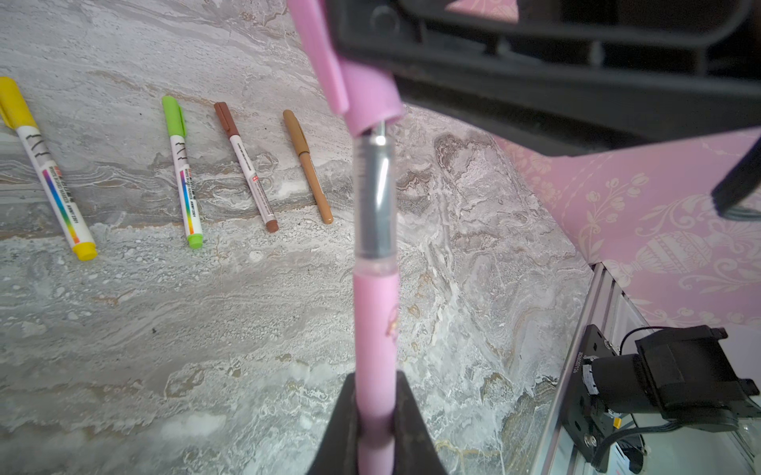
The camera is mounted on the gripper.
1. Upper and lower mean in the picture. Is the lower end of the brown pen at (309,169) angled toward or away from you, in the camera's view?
toward
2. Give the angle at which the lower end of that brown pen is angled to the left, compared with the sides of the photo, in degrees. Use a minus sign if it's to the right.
-20
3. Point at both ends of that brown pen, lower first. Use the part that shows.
(329,223) and (287,109)
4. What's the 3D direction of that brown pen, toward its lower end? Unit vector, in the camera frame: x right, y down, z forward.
[0.39, 0.89, -0.24]
